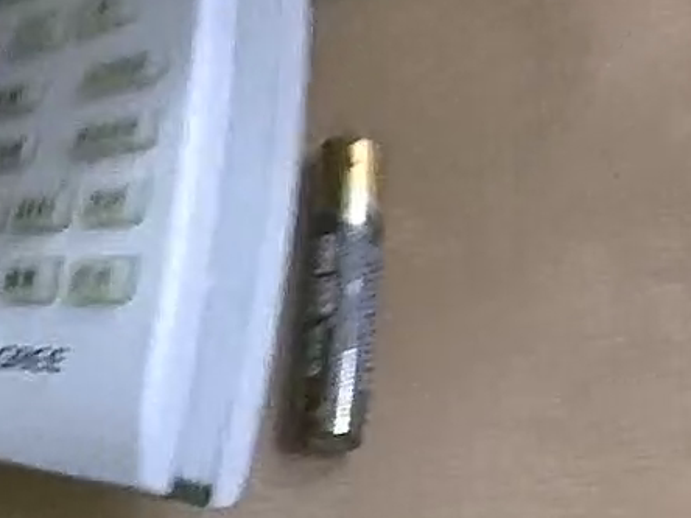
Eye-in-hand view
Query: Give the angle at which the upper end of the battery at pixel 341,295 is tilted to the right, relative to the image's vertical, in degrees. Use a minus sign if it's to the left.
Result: 4
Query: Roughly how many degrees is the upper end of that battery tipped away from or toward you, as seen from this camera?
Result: 11 degrees away from me
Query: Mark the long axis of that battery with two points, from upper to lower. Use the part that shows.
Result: 346,137 and 325,453
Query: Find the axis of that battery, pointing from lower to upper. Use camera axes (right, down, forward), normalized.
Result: (0.07, -0.97, 0.22)
